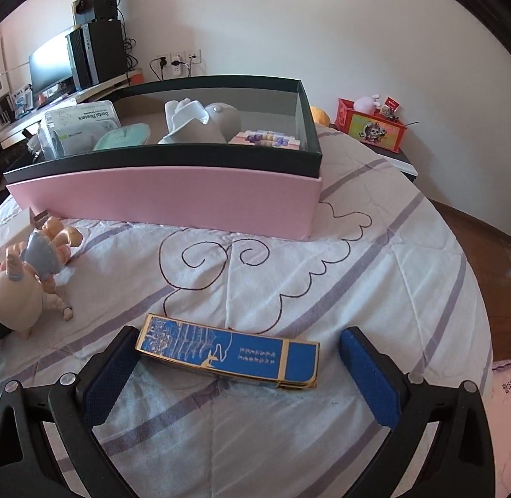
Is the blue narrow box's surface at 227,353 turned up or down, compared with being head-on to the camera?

Up

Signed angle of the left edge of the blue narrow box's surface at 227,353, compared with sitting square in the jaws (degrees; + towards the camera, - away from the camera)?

-4

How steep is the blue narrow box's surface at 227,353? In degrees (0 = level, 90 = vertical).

3°

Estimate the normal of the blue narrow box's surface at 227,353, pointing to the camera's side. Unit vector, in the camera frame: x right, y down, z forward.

[-0.01, -0.66, -0.75]

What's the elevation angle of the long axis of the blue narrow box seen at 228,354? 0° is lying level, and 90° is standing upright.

2°

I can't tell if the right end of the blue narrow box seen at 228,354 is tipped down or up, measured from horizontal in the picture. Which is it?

Down

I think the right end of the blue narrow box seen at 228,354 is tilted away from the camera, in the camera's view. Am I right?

No

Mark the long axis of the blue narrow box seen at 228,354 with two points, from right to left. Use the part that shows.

318,369 and 140,329

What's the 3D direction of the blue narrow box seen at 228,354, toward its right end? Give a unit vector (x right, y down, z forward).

[0.98, 0.14, -0.13]

